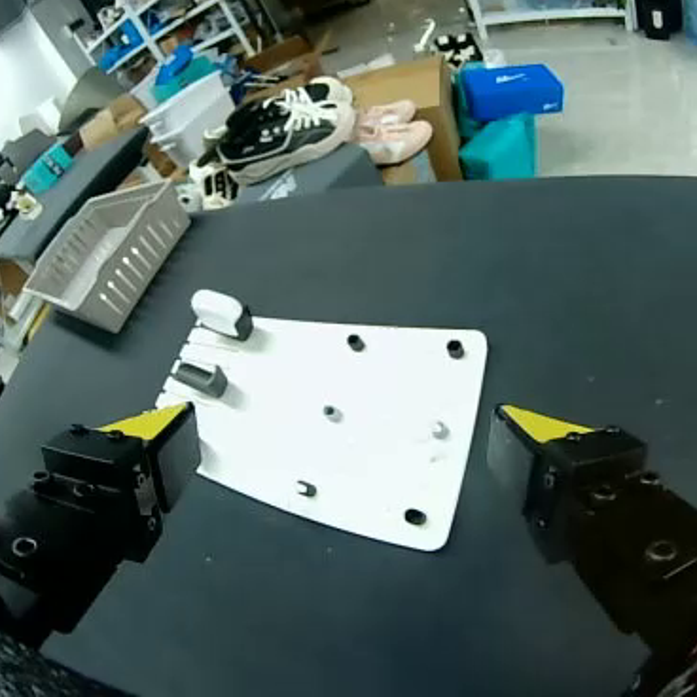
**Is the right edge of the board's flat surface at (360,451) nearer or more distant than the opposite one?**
Nearer.

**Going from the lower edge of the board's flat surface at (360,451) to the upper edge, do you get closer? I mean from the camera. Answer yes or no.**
No.

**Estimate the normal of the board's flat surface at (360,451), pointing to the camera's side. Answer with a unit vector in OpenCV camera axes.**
[-0.38, -0.48, -0.79]

